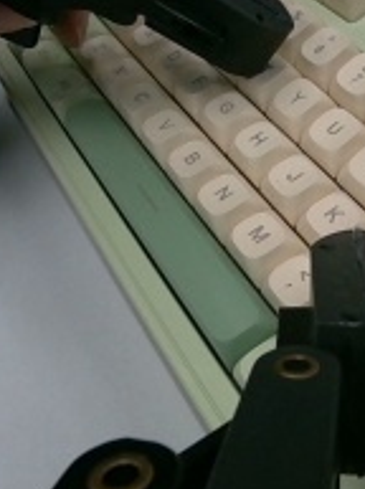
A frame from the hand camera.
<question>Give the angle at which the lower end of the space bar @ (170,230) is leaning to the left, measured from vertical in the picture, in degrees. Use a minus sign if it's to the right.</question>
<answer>-36</answer>
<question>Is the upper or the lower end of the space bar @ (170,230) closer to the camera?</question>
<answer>lower</answer>
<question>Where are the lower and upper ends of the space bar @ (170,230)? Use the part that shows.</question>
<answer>(258,348) and (76,102)</answer>
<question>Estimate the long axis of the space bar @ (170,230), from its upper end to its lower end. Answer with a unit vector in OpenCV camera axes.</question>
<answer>[0.46, 0.64, -0.62]</answer>
